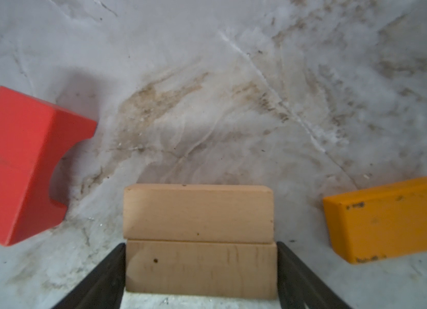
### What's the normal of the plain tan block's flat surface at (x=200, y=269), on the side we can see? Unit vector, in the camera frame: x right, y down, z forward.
[0.03, -0.01, -1.00]

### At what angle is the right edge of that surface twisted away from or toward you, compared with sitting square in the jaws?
toward by 3 degrees

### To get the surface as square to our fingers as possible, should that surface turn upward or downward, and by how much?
turn it down by 28 degrees

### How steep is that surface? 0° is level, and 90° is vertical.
0 degrees

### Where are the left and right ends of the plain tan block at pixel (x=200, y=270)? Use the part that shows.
(x=121, y=267) and (x=280, y=273)

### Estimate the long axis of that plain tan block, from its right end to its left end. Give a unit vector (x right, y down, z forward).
[-1.00, 0.00, -0.03]

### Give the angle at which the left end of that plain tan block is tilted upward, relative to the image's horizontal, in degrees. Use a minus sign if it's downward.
2

